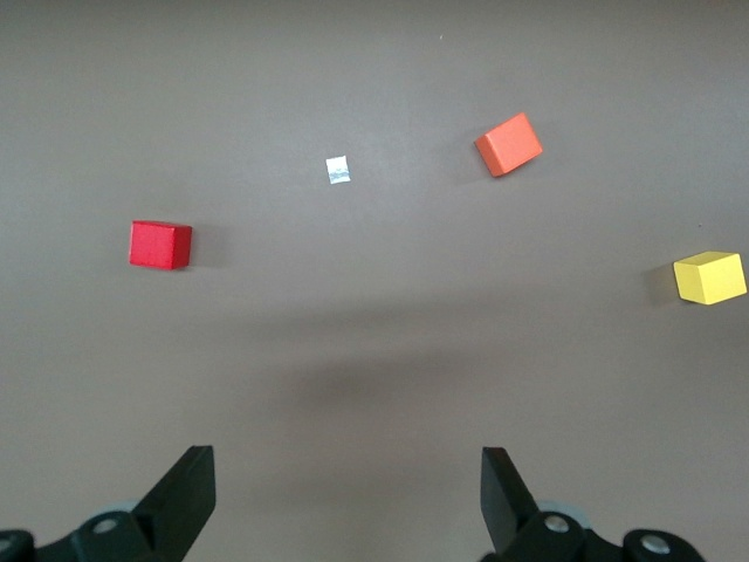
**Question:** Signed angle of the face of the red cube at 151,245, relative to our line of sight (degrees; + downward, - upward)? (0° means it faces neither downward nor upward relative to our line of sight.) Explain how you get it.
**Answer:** Normal (right, down, forward): (-0.05, 0.09, -0.99)
Result: 1

